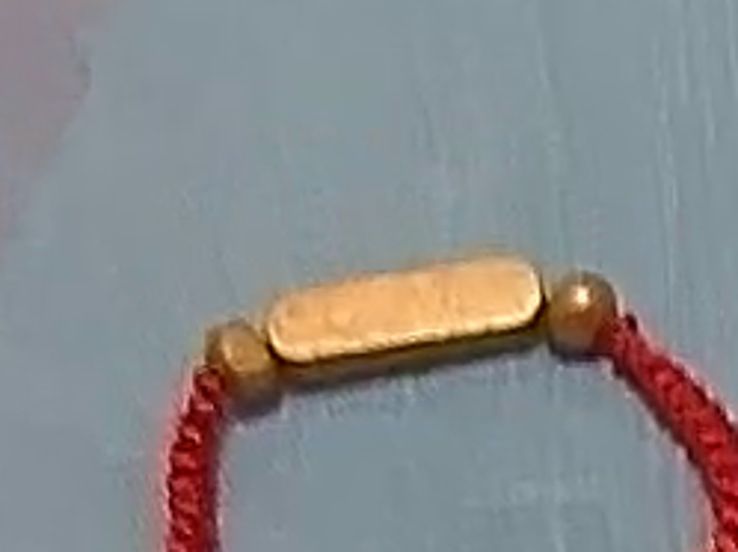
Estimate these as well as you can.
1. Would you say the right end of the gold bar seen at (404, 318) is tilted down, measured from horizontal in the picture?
no
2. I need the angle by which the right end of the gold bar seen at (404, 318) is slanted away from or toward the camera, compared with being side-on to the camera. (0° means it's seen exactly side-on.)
5° toward
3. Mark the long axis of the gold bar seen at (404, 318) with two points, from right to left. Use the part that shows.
(544, 294) and (264, 345)
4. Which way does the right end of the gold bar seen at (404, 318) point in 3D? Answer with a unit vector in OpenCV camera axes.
[0.98, -0.16, -0.09]
